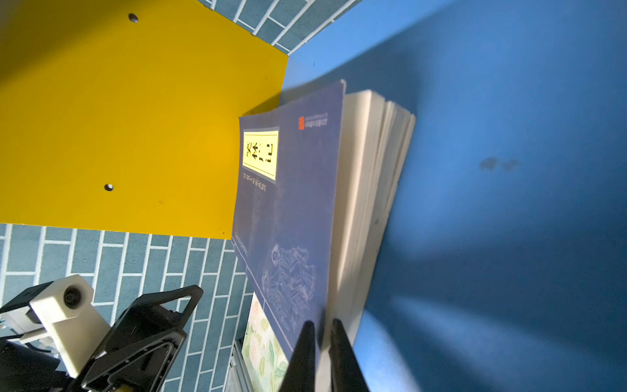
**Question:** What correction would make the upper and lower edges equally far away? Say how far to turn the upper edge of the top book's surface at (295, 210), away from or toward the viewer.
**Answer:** turn it toward the viewer by 2 degrees

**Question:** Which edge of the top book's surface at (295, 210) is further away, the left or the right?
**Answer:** the left edge

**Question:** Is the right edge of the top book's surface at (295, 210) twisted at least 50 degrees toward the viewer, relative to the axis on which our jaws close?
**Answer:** yes

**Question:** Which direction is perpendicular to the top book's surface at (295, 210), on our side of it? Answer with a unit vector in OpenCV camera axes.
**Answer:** [-0.87, -0.04, -0.49]

